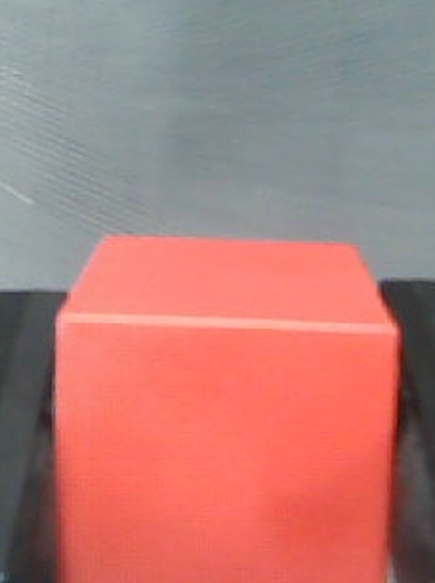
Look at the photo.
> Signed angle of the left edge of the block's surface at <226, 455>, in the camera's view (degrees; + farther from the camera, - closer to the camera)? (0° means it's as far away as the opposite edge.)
-1
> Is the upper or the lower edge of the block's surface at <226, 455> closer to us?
Upper.
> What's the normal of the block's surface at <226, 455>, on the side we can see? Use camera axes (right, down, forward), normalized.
[0.01, 0.37, -0.93]
